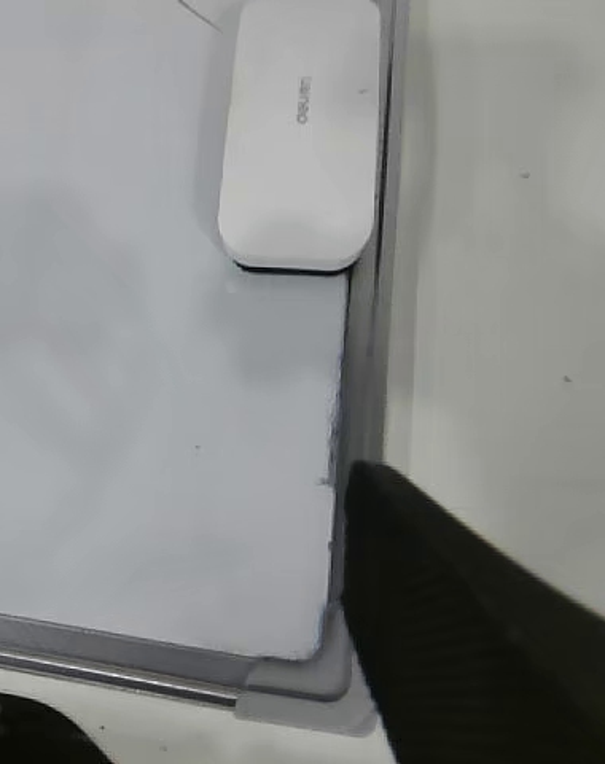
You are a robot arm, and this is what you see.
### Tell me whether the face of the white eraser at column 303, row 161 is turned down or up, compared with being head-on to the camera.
up

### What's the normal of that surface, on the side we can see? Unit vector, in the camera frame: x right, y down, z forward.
[0.02, -0.27, -0.96]

